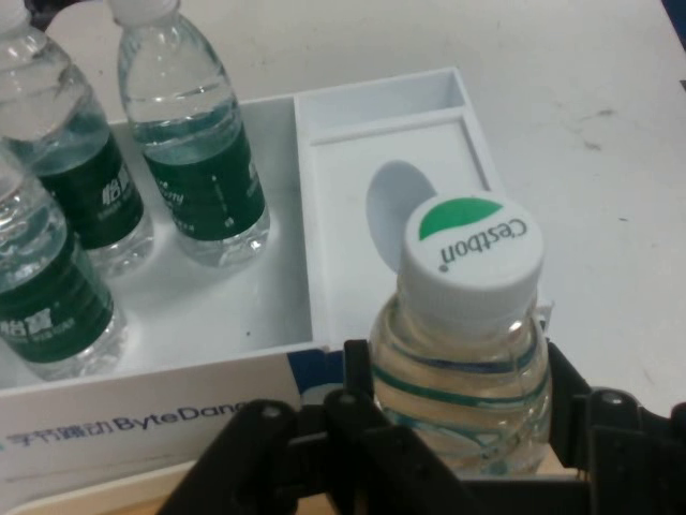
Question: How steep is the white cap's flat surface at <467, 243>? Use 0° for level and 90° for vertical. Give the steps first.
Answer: Normal (right, down, forward): [-0.09, -0.69, -0.72]
Up: [-0.11, -0.64, -0.76]
Result: 4 degrees

